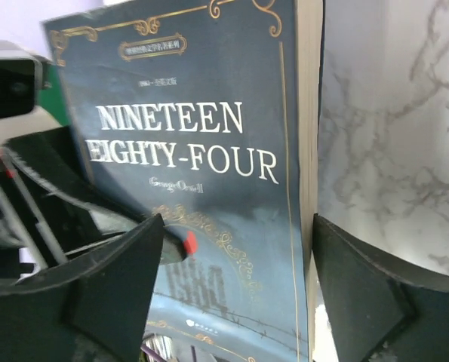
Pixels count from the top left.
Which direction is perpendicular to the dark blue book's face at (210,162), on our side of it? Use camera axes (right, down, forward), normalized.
(-0.51, 0.35, -0.79)

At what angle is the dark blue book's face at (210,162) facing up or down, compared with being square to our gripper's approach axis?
up by 26°

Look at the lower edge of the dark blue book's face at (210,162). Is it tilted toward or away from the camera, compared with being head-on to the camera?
away from the camera

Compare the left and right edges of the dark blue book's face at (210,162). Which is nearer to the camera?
the right edge

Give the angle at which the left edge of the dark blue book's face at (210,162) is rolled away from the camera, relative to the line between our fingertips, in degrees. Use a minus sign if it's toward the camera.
28

